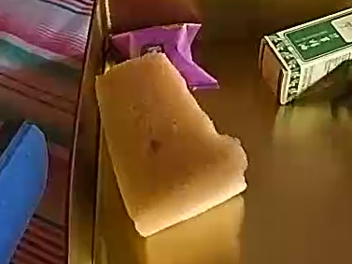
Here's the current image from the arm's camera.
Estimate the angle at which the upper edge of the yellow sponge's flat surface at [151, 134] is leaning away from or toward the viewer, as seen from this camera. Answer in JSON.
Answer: {"direction": "away", "degrees": 28}
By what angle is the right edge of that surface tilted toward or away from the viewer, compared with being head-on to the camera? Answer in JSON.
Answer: {"direction": "toward", "degrees": 12}
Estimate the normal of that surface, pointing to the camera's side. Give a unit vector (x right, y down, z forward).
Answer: x=-0.15, y=-0.46, z=-0.88
